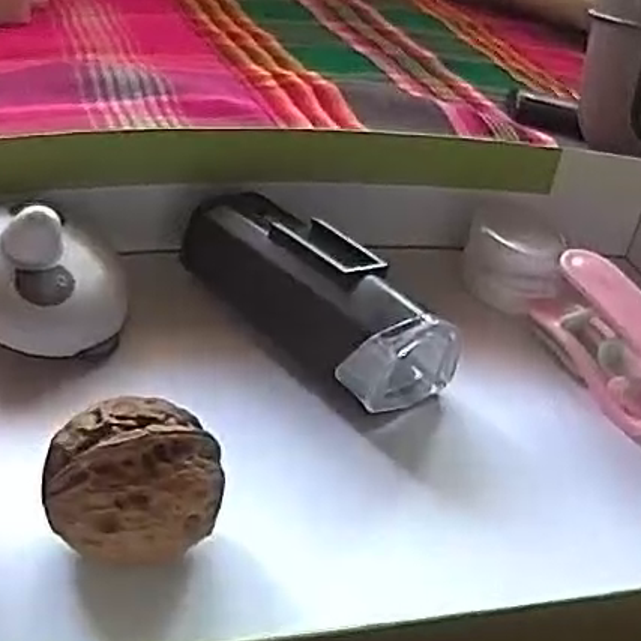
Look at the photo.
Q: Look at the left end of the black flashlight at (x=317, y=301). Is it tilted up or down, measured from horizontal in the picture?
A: Up.
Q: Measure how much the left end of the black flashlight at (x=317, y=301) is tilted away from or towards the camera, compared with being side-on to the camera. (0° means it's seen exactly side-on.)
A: 33 degrees away.
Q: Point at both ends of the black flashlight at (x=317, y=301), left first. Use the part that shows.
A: (x=194, y=208) and (x=437, y=398)
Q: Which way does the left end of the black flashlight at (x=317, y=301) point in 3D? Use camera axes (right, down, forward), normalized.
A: (-0.67, -0.54, 0.51)
